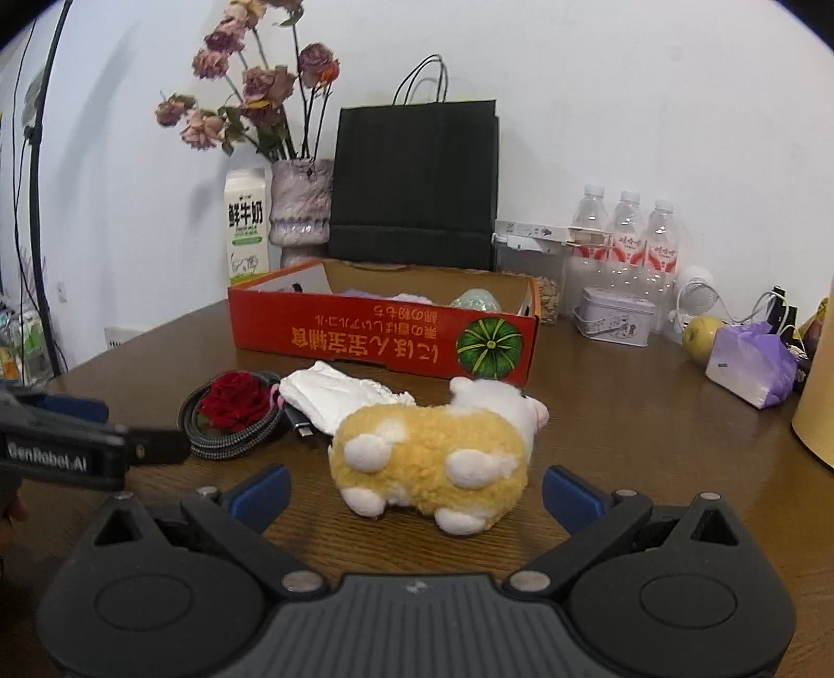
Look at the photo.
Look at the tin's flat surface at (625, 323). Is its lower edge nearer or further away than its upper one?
further away
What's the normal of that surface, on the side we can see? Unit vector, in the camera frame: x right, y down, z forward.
x=-0.16, y=0.27, z=-0.95
